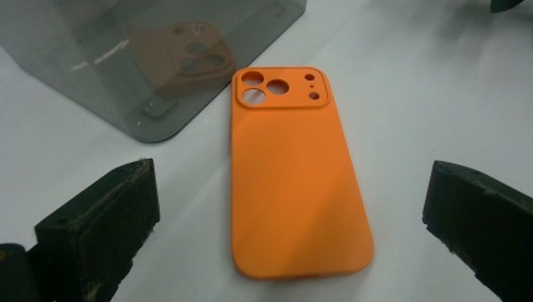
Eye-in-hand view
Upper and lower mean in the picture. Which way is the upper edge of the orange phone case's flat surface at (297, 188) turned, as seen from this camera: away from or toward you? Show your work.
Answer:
Normal (right, down, forward): (0.05, -0.53, -0.84)
Result: Away from me
